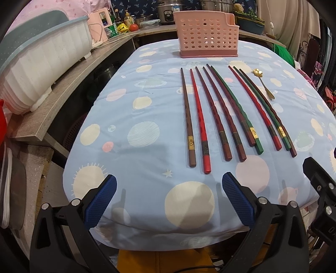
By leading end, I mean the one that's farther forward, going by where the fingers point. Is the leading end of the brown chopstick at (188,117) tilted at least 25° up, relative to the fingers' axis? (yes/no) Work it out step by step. Ends: upper (181,67); lower (192,167)
Axis, lower to upper (right, down, forward): (0.02, -0.82, 0.58)
Fingers: (-0.01, -0.27, 0.96)
Result: Yes
